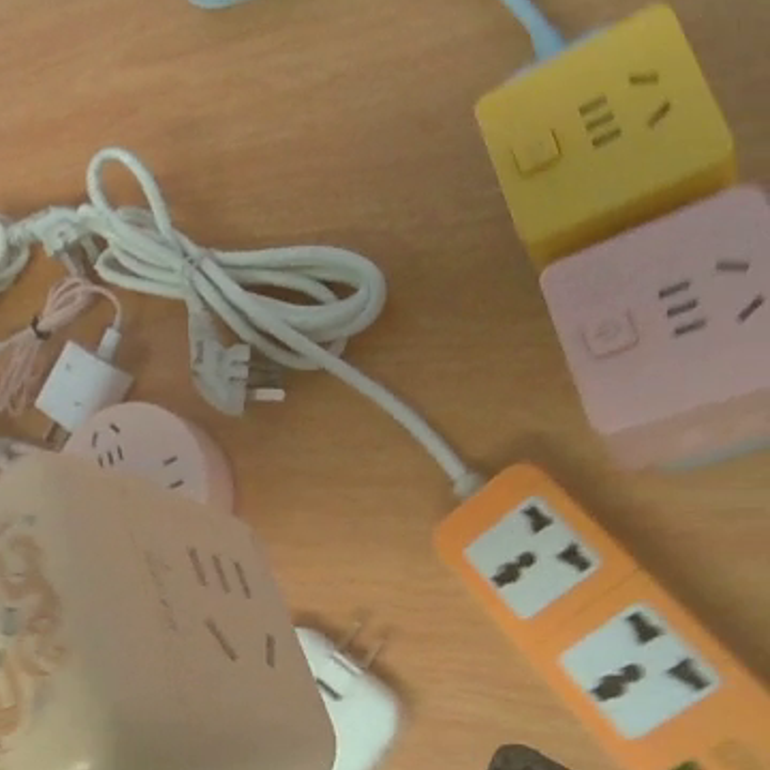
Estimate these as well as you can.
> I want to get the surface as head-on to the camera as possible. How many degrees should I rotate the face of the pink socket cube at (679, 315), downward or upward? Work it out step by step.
Normal (right, down, forward): (-0.33, -0.28, -0.90)
Result: turn it down by 20 degrees
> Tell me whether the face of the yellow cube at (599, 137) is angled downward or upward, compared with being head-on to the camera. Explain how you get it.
Normal (right, down, forward): (-0.33, -0.26, -0.91)
Result: up
